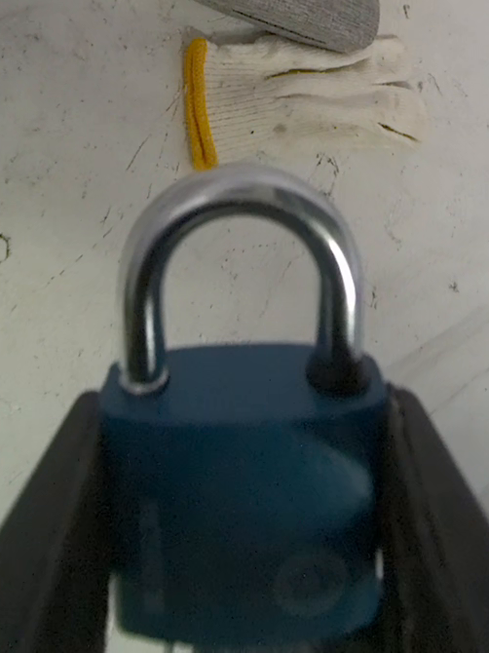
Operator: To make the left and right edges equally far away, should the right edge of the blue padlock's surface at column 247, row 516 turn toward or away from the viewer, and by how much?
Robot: Turn it toward the viewer by 2°
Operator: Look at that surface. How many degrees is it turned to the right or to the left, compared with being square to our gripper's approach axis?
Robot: Right by 1°
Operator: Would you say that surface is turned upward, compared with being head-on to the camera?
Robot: No
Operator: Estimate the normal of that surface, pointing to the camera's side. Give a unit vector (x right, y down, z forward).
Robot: [0.02, 0.44, -0.90]
